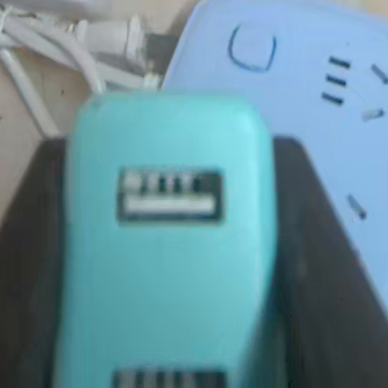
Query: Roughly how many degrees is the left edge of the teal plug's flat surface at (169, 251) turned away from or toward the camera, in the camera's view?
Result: away by 2°
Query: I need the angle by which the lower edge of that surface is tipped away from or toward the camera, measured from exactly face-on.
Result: away by 7°
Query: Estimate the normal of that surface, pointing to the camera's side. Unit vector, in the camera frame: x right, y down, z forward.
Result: (0.00, 0.06, -1.00)
